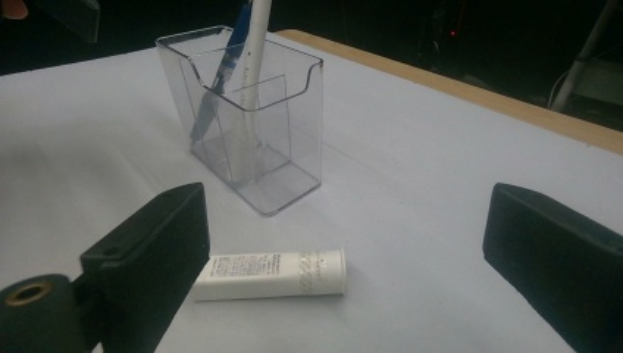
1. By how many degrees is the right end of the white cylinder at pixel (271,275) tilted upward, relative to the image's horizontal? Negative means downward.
3
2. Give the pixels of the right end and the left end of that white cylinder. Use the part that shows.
(345,271) and (192,279)
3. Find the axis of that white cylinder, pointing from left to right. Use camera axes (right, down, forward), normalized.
[1.00, -0.06, -0.03]
